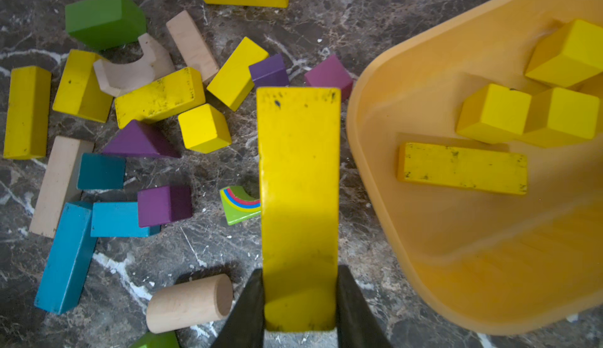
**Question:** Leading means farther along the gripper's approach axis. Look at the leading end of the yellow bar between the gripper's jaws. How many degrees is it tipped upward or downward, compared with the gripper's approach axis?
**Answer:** 72 deg up

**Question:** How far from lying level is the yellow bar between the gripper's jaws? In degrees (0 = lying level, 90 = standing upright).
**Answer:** 16 deg

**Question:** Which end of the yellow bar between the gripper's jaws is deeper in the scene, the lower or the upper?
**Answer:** Lower

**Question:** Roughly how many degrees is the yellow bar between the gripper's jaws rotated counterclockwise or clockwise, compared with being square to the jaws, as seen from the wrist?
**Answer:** 2 deg CCW

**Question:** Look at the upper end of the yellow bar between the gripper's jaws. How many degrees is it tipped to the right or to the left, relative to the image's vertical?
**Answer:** 1 deg left

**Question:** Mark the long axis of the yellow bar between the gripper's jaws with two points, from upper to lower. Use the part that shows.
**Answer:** [297, 86] and [303, 331]

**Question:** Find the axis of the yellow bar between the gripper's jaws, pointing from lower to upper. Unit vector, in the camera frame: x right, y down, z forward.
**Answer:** (-0.02, -0.98, -0.22)

